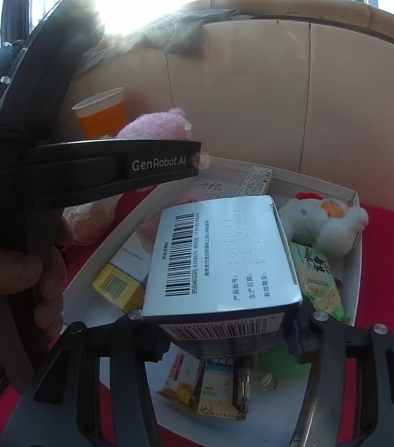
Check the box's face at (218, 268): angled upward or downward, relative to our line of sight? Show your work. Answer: Normal (right, down, forward): (-0.24, -0.70, -0.67)
Result: up
